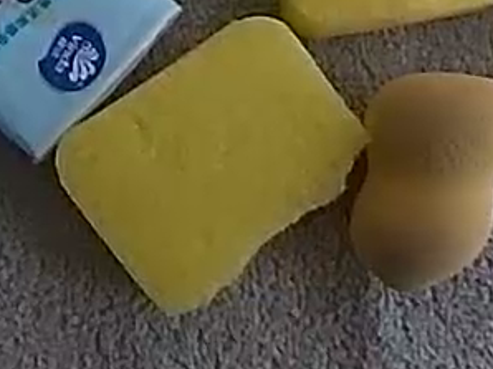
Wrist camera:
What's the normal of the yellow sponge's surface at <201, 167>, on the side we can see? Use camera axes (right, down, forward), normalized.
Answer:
(0.12, 0.06, -0.99)
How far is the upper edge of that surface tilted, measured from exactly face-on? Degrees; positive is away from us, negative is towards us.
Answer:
-3
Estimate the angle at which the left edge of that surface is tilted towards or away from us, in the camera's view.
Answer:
Towards by 4 degrees.
